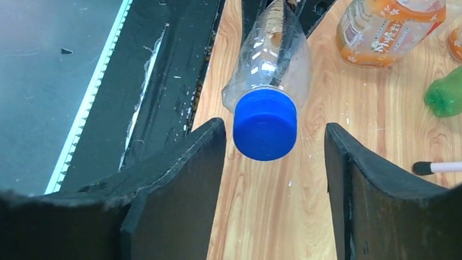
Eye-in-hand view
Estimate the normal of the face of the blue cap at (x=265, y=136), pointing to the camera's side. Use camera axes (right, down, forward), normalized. x=-0.12, y=0.53, z=-0.84
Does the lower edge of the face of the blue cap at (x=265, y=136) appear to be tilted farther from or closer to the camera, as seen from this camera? Farther
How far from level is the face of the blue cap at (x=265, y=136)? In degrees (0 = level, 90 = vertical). 49°
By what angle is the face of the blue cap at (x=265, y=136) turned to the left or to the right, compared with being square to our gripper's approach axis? 2° right
